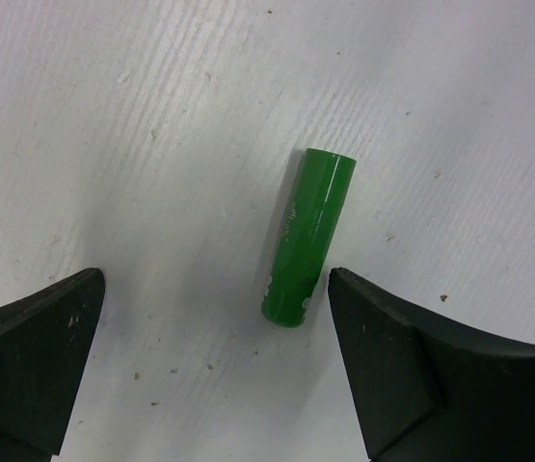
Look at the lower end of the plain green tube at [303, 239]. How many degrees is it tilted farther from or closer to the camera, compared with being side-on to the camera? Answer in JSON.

{"direction": "farther", "degrees": 8}

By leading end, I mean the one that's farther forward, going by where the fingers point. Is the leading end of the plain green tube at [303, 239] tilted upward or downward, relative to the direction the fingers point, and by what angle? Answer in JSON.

{"direction": "up", "degrees": 49}

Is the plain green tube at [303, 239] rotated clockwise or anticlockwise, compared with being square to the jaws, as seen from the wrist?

clockwise

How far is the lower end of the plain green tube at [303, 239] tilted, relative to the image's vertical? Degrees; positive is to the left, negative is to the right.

16

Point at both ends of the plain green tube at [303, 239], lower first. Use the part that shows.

[279, 325] and [328, 151]

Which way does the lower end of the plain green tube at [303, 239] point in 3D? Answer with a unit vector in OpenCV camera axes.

[-0.25, 0.96, 0.14]

